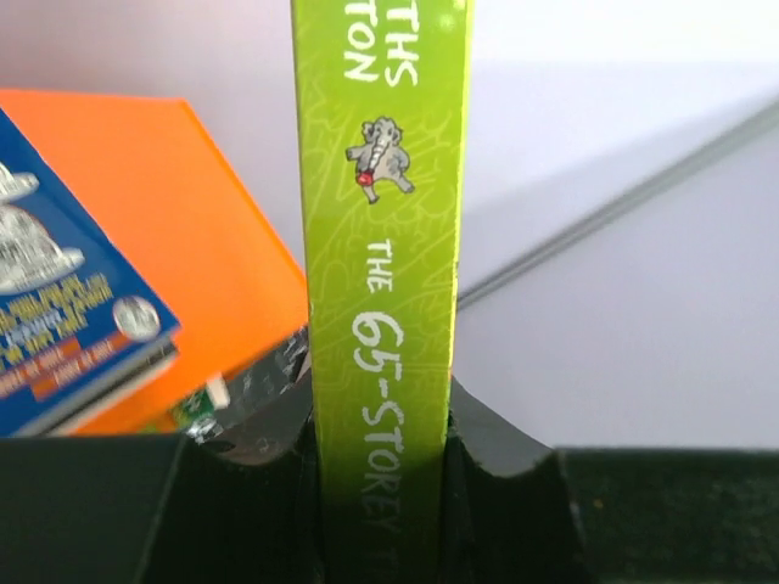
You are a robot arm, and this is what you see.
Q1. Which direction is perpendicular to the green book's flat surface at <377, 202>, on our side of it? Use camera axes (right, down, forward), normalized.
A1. (0.00, 0.33, -0.94)

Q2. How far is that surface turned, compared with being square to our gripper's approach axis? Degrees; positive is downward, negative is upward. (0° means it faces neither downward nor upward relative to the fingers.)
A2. -30

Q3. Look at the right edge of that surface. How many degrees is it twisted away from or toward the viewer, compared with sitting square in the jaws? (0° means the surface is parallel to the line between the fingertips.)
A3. 0°.

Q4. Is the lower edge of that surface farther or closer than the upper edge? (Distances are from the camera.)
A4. Farther.

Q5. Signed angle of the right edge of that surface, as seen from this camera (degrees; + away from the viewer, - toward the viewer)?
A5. -1

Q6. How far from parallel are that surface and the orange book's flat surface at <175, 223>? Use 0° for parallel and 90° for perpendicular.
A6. 71°.

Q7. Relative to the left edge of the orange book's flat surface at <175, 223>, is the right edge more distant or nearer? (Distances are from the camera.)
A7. More distant.

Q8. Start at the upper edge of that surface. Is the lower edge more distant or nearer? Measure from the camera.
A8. Nearer.

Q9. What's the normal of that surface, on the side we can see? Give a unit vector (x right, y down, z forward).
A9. (0.70, -0.49, -0.52)

